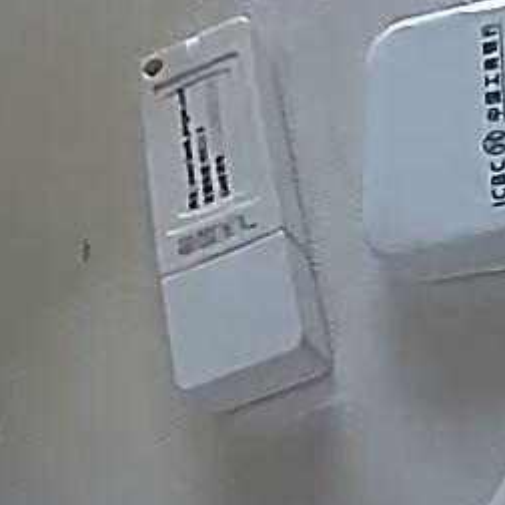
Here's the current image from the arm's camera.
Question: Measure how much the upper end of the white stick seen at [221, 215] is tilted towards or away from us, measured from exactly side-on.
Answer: 35° away

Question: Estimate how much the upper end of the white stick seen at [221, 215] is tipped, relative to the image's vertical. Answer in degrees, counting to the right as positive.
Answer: -8

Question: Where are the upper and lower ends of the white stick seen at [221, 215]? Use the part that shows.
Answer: [197, 24] and [254, 406]

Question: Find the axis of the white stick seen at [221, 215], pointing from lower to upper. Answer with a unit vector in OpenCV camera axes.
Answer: [-0.15, -0.83, 0.53]

